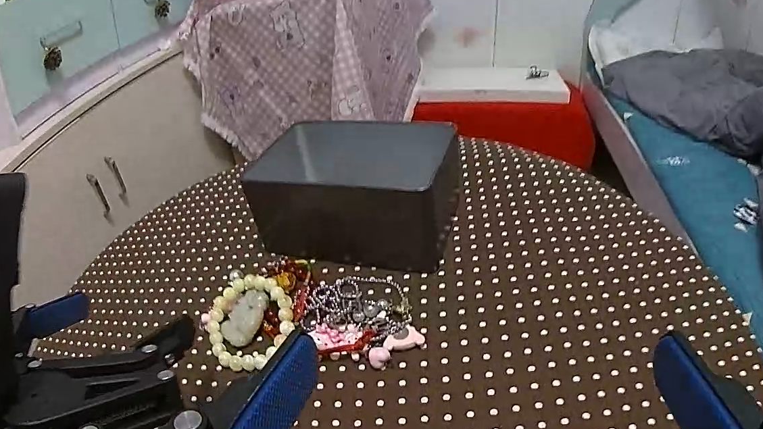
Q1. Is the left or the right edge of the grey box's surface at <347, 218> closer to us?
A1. right

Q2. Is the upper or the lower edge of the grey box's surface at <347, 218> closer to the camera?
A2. upper

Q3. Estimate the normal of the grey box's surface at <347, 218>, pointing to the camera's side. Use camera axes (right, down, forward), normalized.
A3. x=-0.31, y=0.59, z=-0.74

